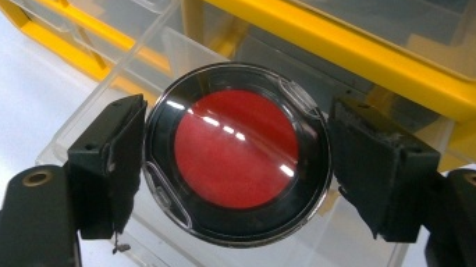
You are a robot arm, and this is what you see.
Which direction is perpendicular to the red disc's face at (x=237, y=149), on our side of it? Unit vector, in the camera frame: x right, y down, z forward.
[0.06, -0.40, -0.91]
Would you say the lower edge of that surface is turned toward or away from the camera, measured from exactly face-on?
toward the camera
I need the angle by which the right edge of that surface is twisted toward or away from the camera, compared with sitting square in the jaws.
toward the camera by 2°
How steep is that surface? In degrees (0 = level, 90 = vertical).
5°
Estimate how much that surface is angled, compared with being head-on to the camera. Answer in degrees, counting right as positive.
4
